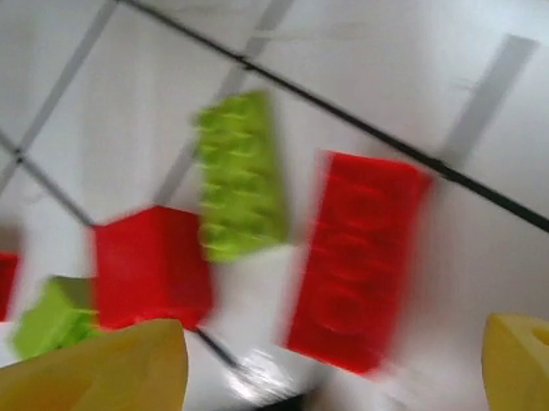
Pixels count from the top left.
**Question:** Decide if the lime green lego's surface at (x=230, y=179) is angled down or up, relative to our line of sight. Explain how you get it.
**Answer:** Normal (right, down, forward): (-0.44, -0.20, -0.87)
Result: up

